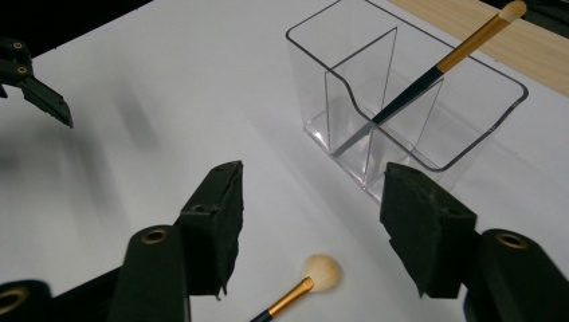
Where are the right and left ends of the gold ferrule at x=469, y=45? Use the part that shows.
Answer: x=504, y=18 and x=439, y=68
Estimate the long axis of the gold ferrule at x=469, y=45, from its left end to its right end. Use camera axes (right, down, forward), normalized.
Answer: x=0.43, y=-0.42, z=-0.80
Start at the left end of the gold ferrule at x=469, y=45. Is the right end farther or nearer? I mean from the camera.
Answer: nearer
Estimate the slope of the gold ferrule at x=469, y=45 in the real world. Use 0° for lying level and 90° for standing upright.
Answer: 55°
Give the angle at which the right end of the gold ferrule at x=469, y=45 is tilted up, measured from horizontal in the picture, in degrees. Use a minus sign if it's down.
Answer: 38
